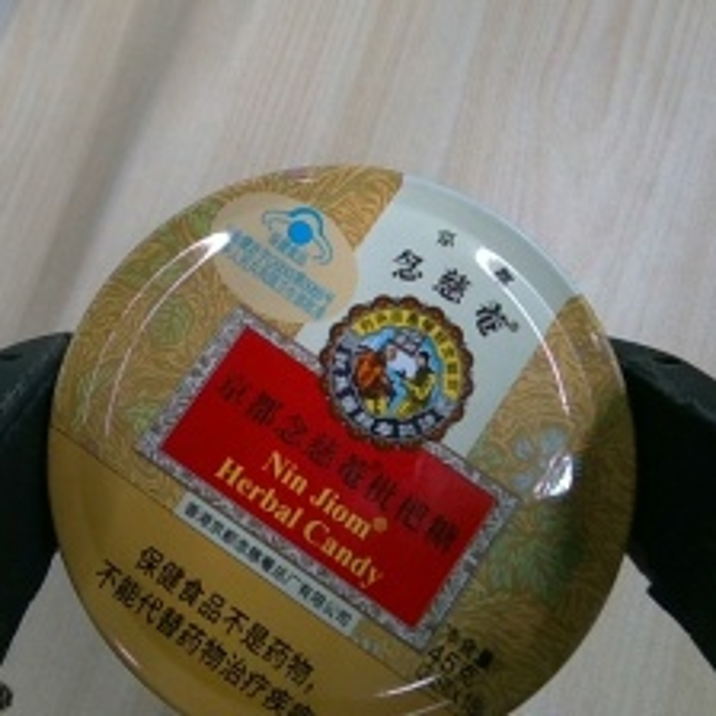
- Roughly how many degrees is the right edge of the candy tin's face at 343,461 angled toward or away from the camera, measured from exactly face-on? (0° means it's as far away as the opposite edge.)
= 6 degrees away
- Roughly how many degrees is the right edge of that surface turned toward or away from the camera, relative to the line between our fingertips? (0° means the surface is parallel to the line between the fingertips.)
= 0 degrees
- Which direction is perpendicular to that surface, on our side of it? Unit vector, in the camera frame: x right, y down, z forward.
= x=0.13, y=-0.05, z=-0.99
